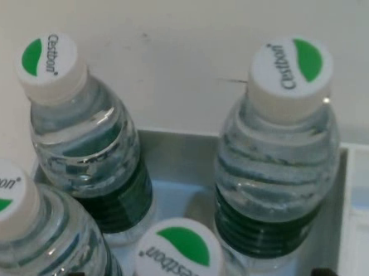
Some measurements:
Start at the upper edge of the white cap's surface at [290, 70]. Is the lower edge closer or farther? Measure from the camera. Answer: closer
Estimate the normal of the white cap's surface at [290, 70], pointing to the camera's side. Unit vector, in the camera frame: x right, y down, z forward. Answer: [-0.16, -0.48, -0.87]
